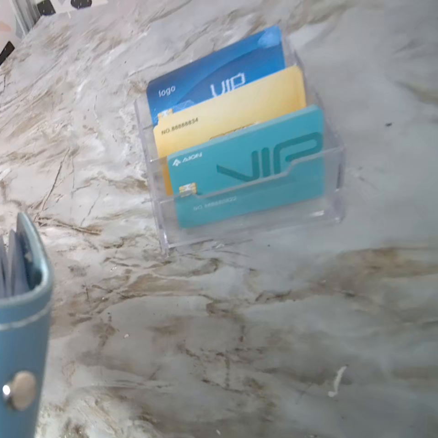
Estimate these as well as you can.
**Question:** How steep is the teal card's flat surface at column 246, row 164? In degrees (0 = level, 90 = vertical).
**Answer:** 59°

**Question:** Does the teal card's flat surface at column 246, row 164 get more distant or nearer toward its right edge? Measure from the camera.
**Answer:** More distant

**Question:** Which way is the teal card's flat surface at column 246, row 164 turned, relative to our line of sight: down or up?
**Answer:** Down

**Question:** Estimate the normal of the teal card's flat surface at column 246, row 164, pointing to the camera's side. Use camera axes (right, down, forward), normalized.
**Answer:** (0.18, 0.34, -0.92)

